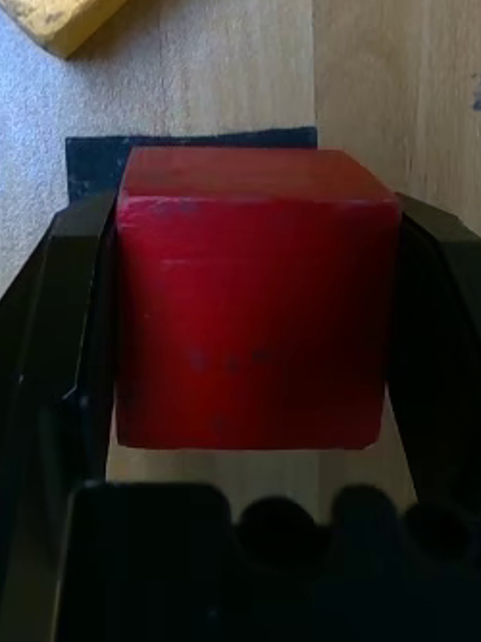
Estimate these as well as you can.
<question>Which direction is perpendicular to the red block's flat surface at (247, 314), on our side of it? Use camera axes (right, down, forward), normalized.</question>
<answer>[0.09, 0.40, -0.91]</answer>
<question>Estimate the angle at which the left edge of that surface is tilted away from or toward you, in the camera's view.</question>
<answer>toward by 6 deg</answer>
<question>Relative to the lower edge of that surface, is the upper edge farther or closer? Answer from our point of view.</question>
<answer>closer</answer>
